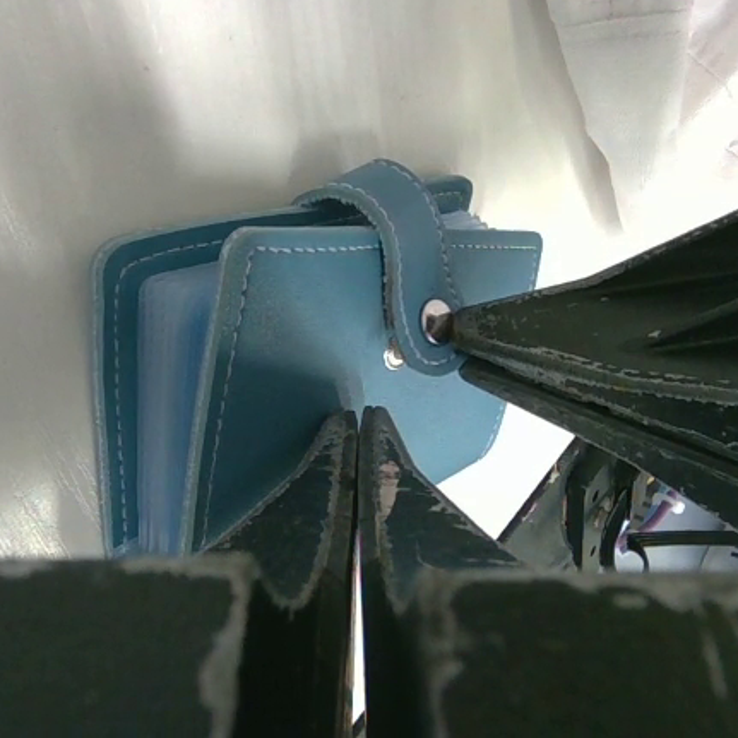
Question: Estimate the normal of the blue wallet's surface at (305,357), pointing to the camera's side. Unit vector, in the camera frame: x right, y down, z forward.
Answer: [0.76, 0.34, -0.56]

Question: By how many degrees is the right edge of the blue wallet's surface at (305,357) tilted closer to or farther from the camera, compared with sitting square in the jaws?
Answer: 49 degrees farther

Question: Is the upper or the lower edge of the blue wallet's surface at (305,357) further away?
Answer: Lower

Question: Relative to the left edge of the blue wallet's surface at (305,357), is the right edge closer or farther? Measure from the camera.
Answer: Farther

